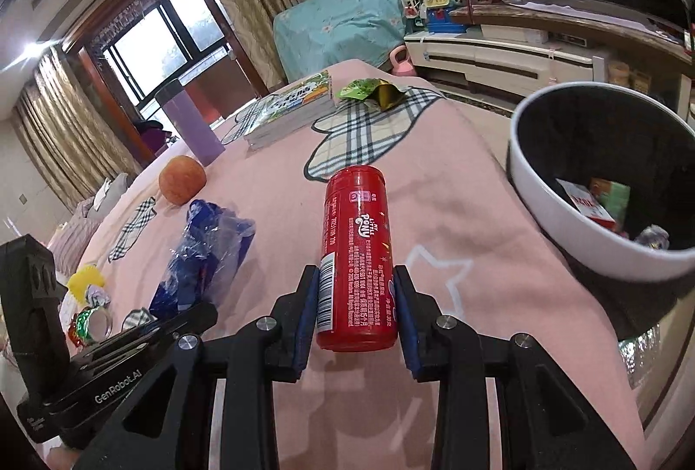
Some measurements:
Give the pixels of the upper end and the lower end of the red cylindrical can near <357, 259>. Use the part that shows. <356, 165> and <357, 351>
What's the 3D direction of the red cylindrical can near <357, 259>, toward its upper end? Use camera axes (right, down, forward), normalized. x=0.02, y=-0.84, z=0.55
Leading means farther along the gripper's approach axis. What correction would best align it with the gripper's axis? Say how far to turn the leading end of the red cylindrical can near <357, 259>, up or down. Turn it down by 35 degrees.
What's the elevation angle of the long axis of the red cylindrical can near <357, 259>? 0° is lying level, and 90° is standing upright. 6 degrees.
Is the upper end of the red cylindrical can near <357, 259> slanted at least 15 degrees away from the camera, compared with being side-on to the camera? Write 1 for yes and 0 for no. 1
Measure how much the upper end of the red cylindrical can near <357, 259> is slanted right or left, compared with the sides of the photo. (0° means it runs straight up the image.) 0 degrees.
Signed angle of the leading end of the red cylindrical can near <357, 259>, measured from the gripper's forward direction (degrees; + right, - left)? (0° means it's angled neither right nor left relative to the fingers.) 0
